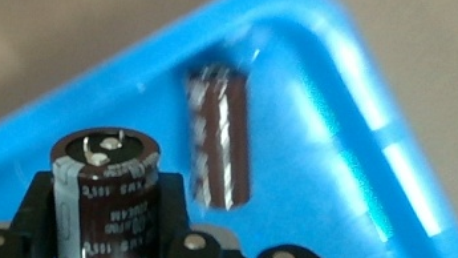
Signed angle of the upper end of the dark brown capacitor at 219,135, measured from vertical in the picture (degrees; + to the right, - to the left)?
-4
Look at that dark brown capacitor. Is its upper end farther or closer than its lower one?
closer
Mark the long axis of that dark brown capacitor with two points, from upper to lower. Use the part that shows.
215,65 and 224,209
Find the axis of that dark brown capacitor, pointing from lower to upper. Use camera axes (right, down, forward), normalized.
[-0.04, -0.91, -0.40]
